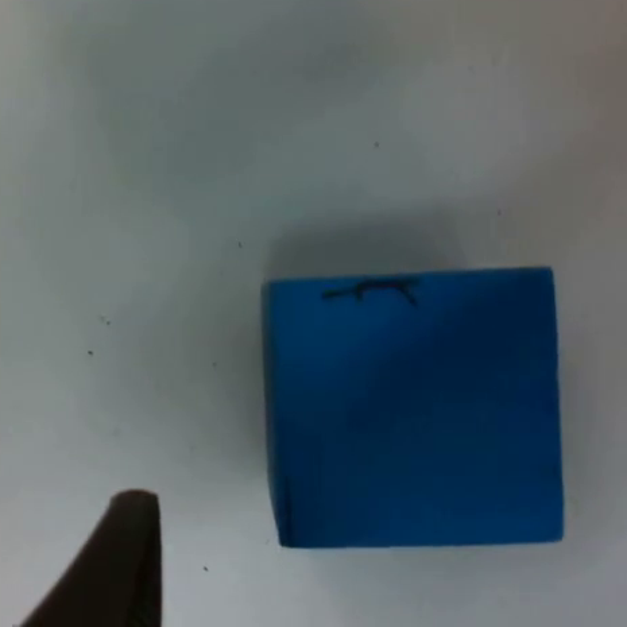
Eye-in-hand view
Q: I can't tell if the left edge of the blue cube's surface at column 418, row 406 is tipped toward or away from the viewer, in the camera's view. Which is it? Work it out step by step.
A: Normal (right, down, forward): (0.09, -0.02, -1.00)
Result: Toward the viewer.
